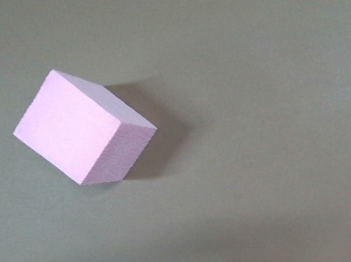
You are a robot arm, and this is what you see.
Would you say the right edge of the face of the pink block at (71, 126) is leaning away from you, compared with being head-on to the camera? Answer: no
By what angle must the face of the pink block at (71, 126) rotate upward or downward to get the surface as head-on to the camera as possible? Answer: turn it 3° down
